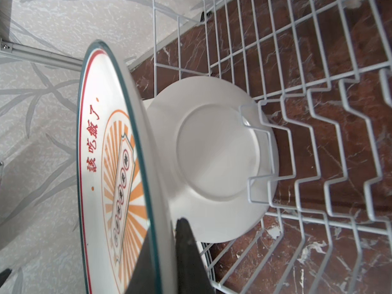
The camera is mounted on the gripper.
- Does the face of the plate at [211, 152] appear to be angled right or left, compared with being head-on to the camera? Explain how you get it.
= Normal (right, down, forward): [0.33, -0.12, -0.94]
Result: right
